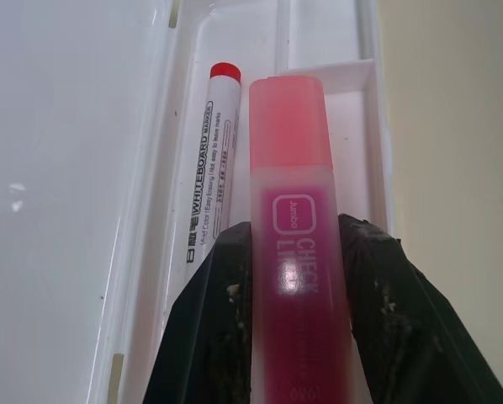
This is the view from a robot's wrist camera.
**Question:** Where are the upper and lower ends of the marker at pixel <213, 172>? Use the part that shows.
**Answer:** <227, 63> and <199, 277>

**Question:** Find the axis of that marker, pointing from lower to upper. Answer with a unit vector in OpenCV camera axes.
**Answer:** x=0.08, y=-0.94, z=0.34

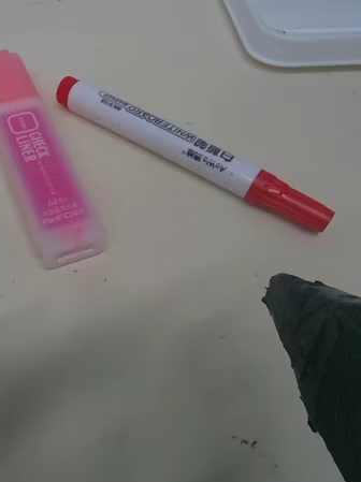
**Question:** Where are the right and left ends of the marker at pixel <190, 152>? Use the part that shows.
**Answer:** <328, 223> and <59, 85>

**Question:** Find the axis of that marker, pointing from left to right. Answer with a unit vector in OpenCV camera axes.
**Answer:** x=0.86, y=0.50, z=-0.09

